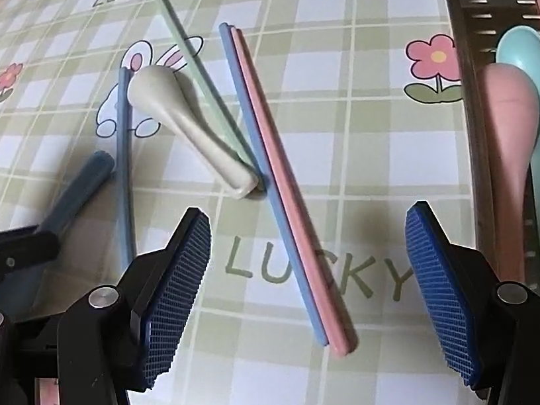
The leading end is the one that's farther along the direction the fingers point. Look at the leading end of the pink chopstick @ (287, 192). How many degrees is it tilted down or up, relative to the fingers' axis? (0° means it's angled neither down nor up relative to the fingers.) 35 degrees up
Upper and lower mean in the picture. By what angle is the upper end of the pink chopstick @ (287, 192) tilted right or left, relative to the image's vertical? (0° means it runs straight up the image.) 18 degrees left
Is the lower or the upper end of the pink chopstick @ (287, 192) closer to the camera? the lower end
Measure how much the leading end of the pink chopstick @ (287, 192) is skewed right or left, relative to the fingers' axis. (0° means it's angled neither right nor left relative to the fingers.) 21 degrees left
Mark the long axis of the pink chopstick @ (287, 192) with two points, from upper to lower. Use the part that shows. (235, 26) and (344, 355)
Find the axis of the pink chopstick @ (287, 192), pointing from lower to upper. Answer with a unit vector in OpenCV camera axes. [-0.25, -0.84, 0.48]
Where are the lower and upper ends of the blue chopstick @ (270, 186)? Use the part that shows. (324, 345) and (221, 23)
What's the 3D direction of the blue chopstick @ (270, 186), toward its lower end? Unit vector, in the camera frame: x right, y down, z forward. [0.27, 0.86, -0.44]
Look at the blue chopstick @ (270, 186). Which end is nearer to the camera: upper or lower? the lower end
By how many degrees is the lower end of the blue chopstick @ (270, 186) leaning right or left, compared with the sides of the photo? 18 degrees right
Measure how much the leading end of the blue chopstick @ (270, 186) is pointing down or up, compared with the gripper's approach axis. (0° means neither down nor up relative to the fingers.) 37 degrees up
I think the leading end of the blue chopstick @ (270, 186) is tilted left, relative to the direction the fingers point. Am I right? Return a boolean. true
